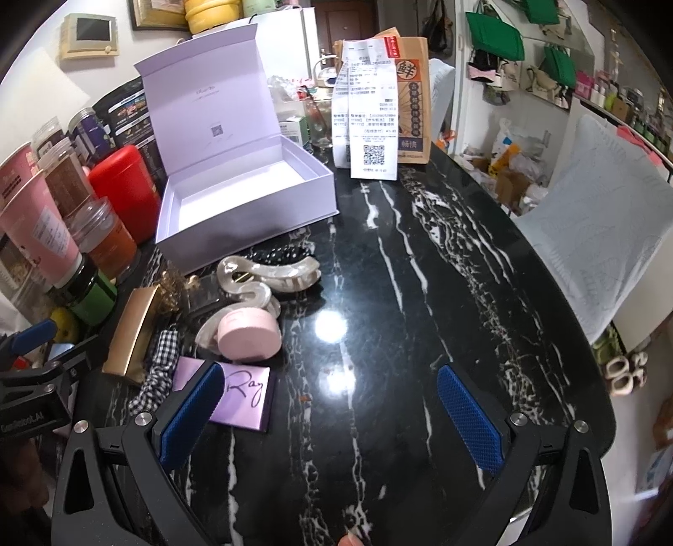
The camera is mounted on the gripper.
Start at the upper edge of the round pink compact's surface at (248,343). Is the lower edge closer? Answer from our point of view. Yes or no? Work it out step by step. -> Normal (right, down, forward): [0.29, 0.62, -0.73]
Result: no
